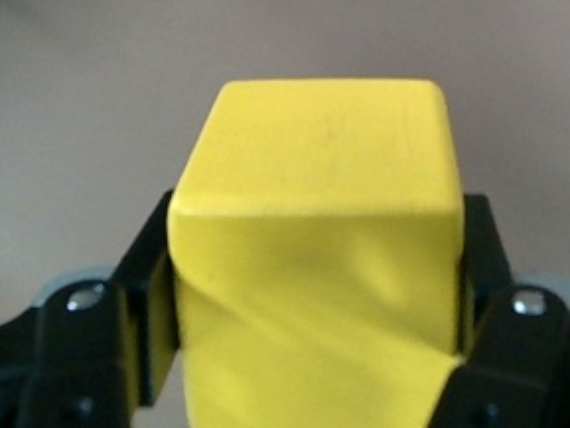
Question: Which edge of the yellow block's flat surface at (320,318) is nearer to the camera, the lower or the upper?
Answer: upper

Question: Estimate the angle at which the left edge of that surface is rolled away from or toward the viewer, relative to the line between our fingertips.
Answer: away by 1 degree

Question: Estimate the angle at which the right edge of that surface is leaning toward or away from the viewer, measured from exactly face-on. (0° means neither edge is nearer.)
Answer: toward by 5 degrees

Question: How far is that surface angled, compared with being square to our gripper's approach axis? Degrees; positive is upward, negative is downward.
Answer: -5

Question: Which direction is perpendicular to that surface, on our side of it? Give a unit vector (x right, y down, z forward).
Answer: [-0.11, 0.51, -0.85]

